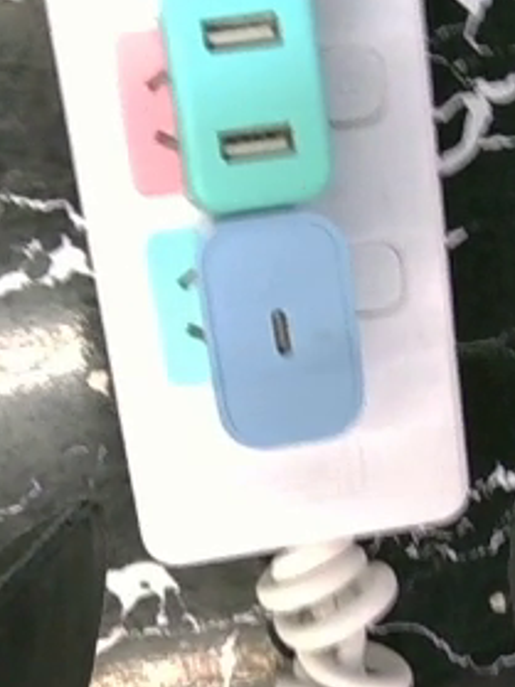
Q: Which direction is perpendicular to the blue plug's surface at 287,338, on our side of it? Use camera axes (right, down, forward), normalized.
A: [0.05, 0.21, -0.98]
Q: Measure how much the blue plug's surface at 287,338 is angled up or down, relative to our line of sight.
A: down by 12°
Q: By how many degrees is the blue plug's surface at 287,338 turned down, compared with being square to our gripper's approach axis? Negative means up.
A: -35
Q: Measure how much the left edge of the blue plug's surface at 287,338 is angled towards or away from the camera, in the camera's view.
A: towards by 5°
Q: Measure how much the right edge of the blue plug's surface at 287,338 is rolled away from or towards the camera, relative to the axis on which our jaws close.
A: away by 6°
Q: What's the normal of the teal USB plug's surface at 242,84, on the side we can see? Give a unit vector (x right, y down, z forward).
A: [0.06, 0.17, -0.98]
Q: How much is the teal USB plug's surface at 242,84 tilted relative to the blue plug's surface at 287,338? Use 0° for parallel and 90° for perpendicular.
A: 2°
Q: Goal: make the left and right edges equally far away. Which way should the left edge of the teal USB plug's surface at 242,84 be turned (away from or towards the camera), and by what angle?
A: turn it away from the camera by 3°
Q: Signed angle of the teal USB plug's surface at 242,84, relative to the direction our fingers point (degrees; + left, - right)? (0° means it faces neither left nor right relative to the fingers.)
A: -9
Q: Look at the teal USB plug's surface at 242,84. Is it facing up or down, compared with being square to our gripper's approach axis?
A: up
